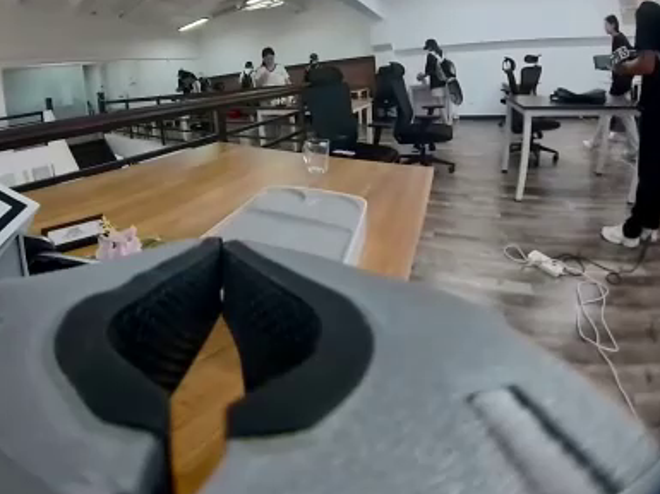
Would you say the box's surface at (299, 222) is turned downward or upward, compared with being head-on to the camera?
Upward.
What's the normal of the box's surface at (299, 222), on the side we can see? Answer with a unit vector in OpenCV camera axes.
[0.05, -0.79, -0.61]
